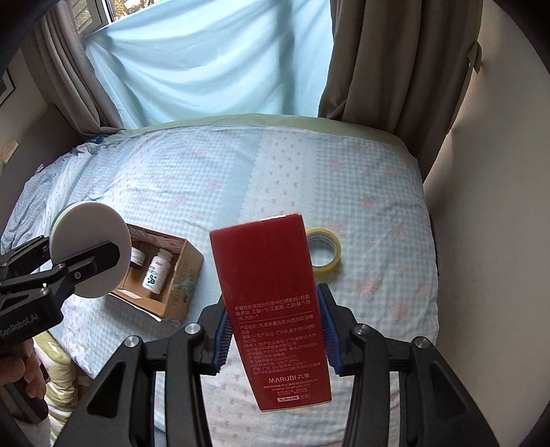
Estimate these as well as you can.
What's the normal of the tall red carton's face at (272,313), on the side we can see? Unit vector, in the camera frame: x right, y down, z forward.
x=-0.06, y=-0.07, z=-1.00
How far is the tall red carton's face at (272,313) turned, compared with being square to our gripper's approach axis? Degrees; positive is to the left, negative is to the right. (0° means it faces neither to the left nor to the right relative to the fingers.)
4
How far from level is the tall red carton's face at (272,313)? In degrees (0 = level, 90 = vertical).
24°
